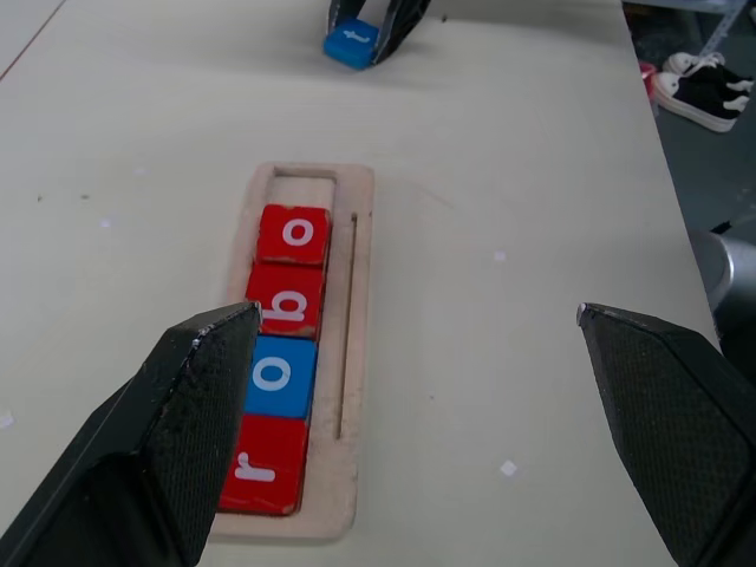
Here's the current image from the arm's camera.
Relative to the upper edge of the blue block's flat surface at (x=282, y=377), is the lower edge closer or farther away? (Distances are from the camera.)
Closer.
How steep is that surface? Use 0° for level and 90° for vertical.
1 deg.
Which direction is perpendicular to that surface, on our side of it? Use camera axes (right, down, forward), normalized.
(0.08, -0.52, -0.85)
